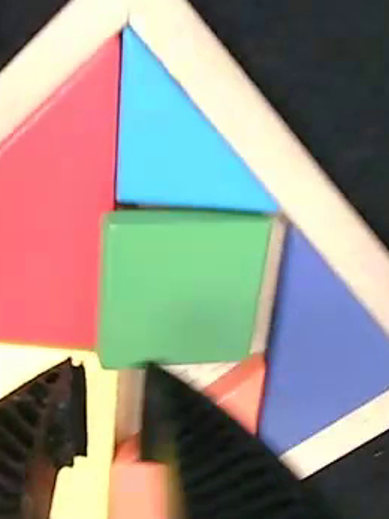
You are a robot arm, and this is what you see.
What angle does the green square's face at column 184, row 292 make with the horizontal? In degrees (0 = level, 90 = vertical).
3°
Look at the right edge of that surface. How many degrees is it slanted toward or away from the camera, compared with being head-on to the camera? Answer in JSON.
{"direction": "away", "degrees": 7}
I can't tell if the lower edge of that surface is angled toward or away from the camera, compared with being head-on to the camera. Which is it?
away
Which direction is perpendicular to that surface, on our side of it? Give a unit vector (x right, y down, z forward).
[0.12, 0.40, -0.91]
